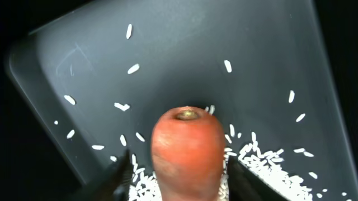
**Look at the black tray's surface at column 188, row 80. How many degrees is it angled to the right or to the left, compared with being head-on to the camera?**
to the right by 5 deg

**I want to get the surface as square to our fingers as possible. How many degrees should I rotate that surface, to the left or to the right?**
turn it to the left by 3 deg

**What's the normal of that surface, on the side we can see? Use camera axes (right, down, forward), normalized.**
x=0.04, y=0.21, z=-0.98

